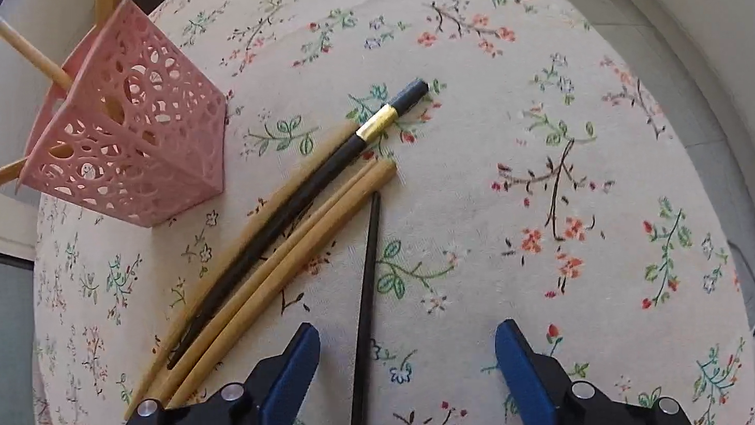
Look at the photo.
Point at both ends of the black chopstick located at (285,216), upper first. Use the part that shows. (426,82) and (167,368)
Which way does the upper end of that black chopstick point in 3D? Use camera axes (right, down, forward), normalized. (0.71, -0.71, 0.04)
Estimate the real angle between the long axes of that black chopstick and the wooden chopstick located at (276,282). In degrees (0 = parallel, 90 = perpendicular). 1°
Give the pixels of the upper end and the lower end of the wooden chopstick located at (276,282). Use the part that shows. (393,162) and (172,408)
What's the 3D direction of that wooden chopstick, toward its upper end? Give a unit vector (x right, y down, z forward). (0.71, -0.70, 0.04)
